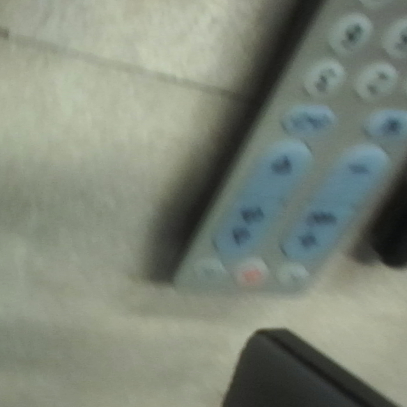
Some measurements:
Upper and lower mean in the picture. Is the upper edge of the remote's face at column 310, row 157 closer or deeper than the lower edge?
closer

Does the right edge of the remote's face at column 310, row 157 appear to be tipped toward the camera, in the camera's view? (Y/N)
N

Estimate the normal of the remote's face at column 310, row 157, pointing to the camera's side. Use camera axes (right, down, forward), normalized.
[0.31, 0.57, -0.76]

